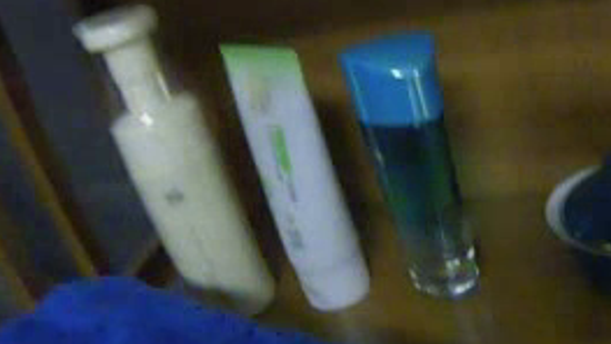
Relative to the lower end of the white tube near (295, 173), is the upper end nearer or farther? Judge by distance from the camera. nearer
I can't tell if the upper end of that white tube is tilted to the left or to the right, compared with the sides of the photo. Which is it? left
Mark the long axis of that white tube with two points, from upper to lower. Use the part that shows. (253, 37) and (343, 307)
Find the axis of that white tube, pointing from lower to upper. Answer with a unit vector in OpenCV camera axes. (-0.27, -0.89, -0.37)
